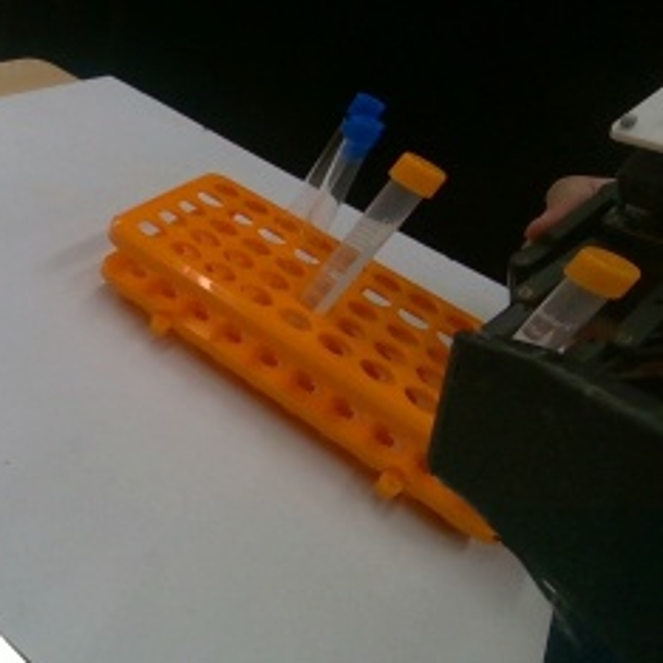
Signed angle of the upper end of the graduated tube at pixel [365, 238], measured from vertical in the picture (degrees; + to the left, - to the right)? -39
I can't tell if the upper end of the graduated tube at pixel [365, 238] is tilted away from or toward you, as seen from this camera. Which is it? toward me
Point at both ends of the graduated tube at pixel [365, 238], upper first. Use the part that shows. [426, 161] and [309, 308]
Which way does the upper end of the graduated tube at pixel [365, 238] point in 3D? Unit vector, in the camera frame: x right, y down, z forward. [0.56, -0.71, -0.42]
